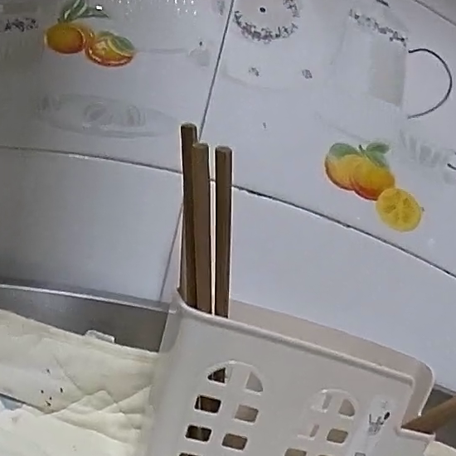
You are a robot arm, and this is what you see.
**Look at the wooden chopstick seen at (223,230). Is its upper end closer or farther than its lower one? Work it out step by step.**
Ends: upper (223,146); lower (221,316)
Axis, lower to upper (right, down, forward): [0.04, -0.87, -0.49]
Result: closer

